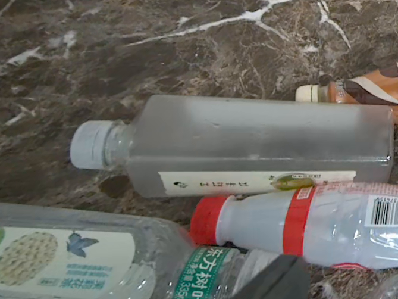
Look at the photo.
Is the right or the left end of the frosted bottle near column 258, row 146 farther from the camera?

the left end

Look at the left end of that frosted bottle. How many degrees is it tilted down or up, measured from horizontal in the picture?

0 degrees

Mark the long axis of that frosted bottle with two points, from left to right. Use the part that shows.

column 70, row 148 and column 393, row 146

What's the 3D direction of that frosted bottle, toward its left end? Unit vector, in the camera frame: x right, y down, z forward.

(-0.97, -0.06, 0.23)

